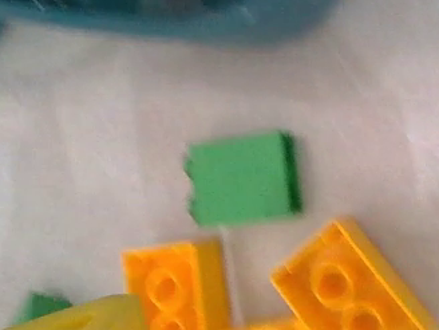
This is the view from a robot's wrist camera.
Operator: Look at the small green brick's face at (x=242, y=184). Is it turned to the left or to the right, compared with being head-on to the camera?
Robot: to the left
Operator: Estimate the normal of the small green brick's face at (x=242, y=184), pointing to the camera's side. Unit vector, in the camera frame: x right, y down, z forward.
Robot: x=-0.45, y=-0.01, z=-0.89
